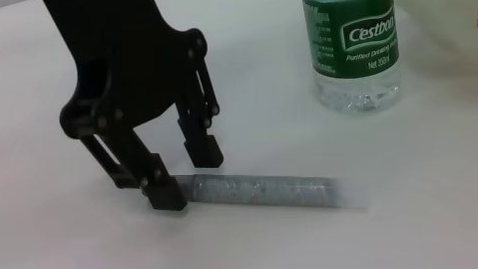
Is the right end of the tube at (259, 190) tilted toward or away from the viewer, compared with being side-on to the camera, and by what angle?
toward the viewer by 18 deg
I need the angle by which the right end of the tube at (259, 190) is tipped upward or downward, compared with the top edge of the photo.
downward by 1 deg
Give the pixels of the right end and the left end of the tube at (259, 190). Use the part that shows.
(341, 192) and (175, 190)
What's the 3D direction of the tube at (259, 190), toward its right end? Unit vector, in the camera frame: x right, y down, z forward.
x=0.94, y=0.00, z=-0.34
